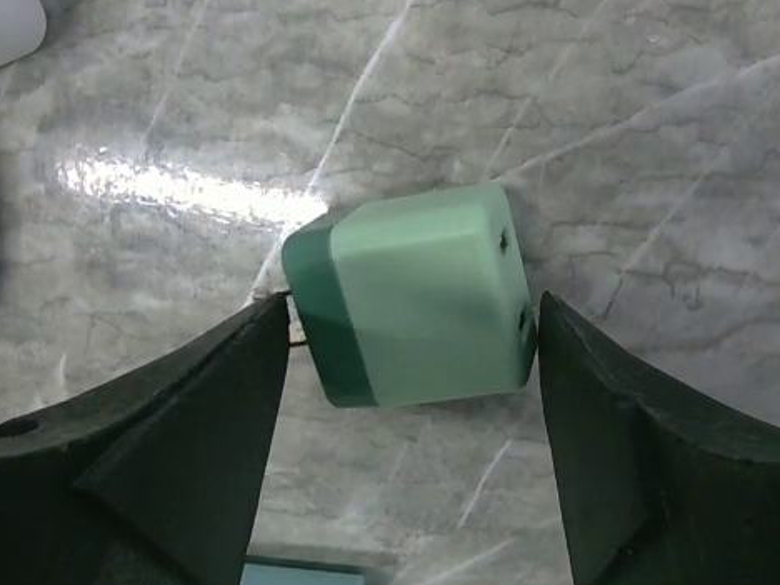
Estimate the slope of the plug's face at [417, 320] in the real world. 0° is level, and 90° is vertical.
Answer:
5°
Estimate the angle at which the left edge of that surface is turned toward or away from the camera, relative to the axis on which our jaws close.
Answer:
away from the camera by 6°
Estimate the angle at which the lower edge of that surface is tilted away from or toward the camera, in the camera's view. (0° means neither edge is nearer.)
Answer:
away from the camera by 28°
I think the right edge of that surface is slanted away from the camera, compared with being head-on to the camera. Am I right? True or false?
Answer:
false
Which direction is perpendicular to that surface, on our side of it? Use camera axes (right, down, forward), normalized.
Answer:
x=-0.17, y=0.43, z=-0.89
